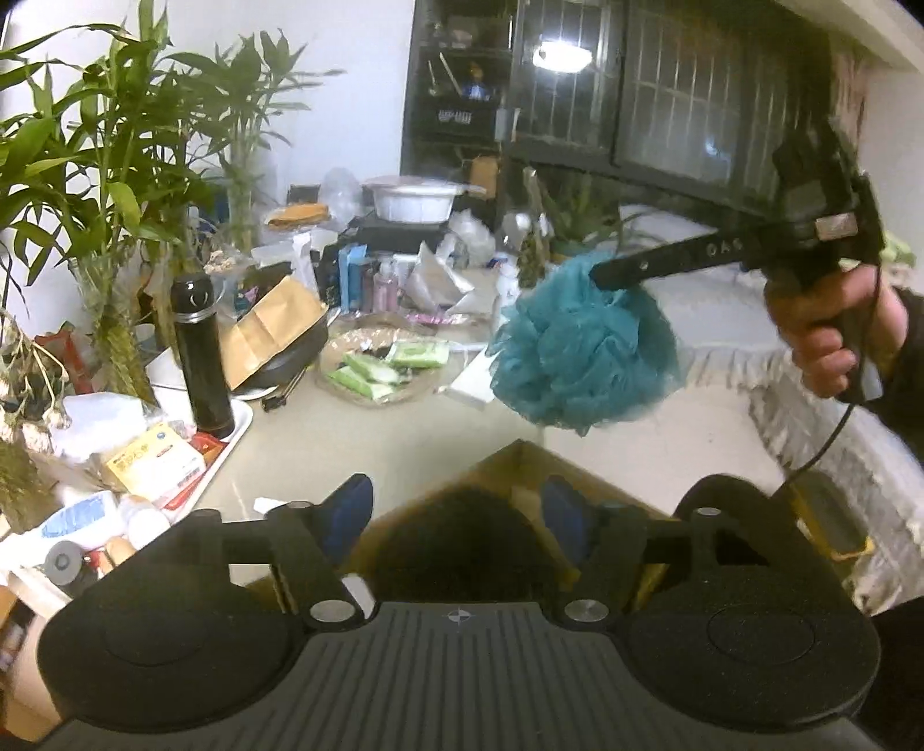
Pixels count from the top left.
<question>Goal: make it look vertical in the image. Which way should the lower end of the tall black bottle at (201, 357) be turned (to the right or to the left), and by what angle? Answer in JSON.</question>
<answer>{"turn": "left", "degrees": 10}</answer>
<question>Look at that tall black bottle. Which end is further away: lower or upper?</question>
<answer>Lower</answer>
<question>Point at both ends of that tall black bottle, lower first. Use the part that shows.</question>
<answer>(218, 439) and (189, 273)</answer>
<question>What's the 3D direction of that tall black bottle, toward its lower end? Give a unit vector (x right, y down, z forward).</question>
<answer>x=-0.10, y=0.88, z=0.47</answer>
